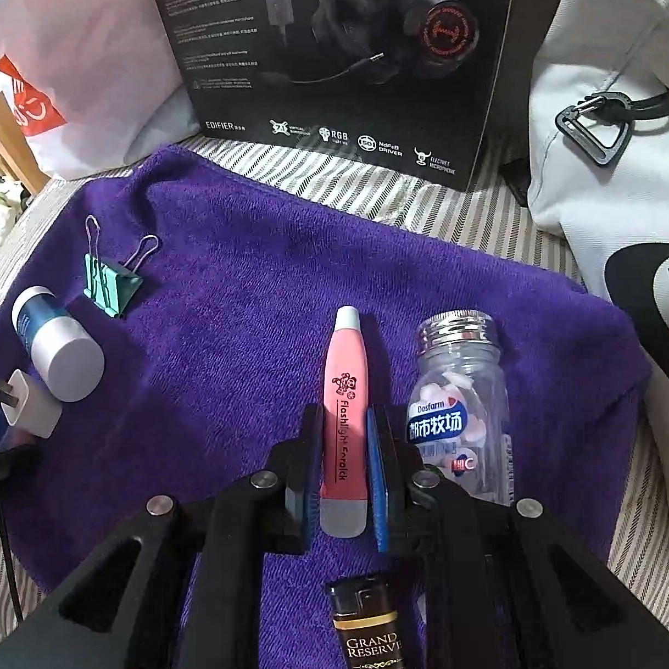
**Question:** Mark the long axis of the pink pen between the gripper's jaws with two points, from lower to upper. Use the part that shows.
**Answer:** (346, 537) and (345, 306)

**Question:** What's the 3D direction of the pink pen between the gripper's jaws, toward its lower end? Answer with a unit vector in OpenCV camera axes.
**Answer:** (-0.01, 0.91, -0.42)

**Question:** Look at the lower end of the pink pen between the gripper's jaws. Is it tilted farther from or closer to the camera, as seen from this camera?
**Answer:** Closer to the camera

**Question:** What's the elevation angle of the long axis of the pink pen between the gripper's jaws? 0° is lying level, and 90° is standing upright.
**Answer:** 1°

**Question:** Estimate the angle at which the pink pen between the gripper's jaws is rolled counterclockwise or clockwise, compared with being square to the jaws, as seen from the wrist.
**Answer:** 0°

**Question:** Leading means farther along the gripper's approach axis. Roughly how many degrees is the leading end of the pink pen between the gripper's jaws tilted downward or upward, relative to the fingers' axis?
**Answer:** Upward by 49°

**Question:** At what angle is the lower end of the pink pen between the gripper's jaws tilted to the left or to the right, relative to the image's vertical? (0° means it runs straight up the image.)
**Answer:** 0°

